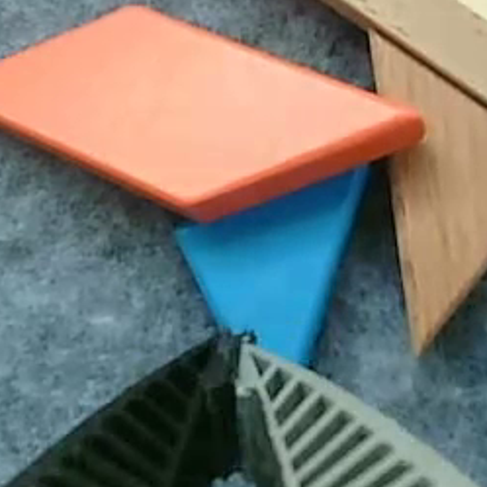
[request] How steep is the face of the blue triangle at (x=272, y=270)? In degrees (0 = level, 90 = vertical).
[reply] 3°
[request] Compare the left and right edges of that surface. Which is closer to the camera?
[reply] Right
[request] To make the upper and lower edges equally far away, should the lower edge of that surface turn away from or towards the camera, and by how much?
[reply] Turn it away from the camera by 3°
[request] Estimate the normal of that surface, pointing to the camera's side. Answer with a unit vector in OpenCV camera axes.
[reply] [-0.24, -0.09, -0.97]
